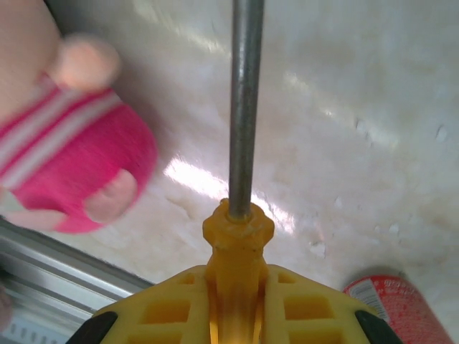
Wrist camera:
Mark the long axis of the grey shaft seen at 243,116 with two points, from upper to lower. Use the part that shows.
251,0 and 237,218

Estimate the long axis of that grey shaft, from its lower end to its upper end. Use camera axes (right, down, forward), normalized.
(0.03, -0.85, -0.53)

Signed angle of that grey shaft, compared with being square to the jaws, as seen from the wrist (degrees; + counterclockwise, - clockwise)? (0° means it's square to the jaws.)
-2

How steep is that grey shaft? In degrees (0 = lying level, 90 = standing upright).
11°

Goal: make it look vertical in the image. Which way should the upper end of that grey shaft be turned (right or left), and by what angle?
Turn it 4° left

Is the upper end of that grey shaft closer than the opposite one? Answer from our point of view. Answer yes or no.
Yes

